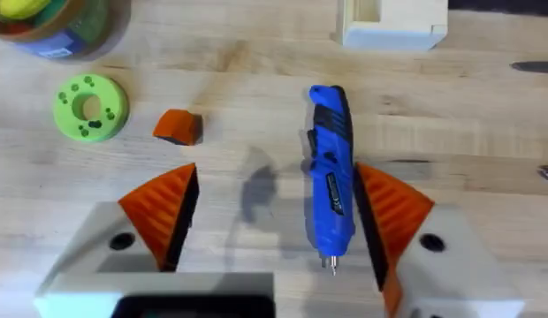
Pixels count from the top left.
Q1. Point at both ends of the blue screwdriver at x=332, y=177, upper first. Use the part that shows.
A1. x=330, y=84 and x=334, y=275

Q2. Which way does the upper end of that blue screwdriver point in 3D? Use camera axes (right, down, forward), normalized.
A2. [0.00, -0.99, 0.12]

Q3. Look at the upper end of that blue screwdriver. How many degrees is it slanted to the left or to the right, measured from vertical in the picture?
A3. Left by 1°.

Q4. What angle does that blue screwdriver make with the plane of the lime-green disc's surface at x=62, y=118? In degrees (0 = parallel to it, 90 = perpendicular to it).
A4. 3°.

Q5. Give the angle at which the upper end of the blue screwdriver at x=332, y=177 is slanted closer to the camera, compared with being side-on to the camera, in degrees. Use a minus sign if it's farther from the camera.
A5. -4

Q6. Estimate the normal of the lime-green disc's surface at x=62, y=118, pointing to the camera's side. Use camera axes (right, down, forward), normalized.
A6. [0.00, -0.06, -1.00]

